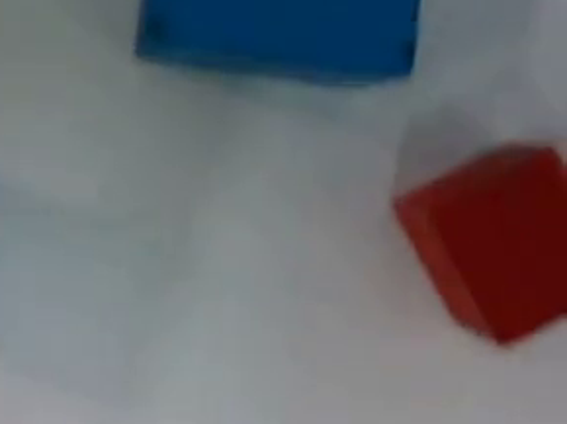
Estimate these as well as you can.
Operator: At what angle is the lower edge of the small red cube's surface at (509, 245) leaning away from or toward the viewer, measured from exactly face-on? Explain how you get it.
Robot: Normal (right, down, forward): (0.14, 0.09, -0.99)
Result: Away from the viewer by 7°.
